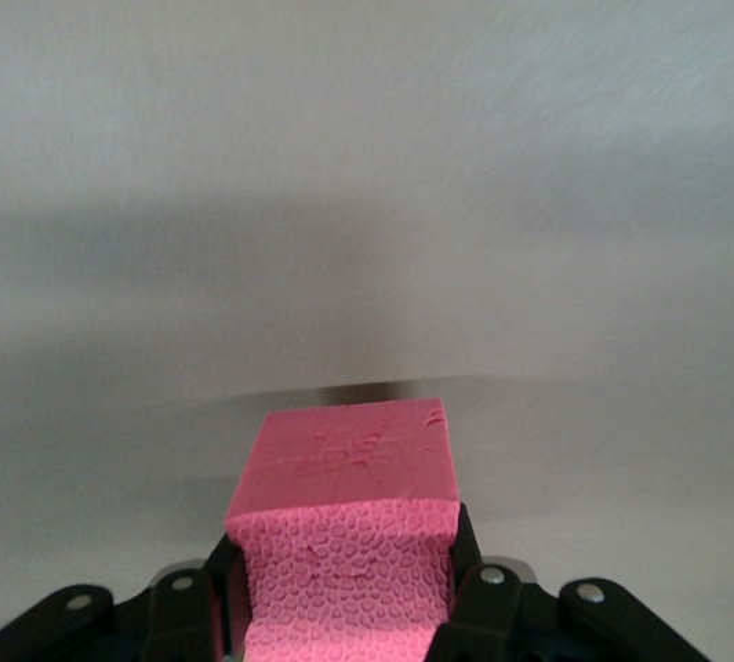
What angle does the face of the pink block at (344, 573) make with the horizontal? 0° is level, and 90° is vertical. 11 deg
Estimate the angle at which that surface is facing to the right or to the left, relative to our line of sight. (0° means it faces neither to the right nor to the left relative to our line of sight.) 5 deg left
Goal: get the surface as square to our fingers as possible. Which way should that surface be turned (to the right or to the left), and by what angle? Turn it 1 deg right
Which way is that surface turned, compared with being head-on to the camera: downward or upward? Down
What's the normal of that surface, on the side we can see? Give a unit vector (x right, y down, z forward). [-0.05, 0.10, -0.99]
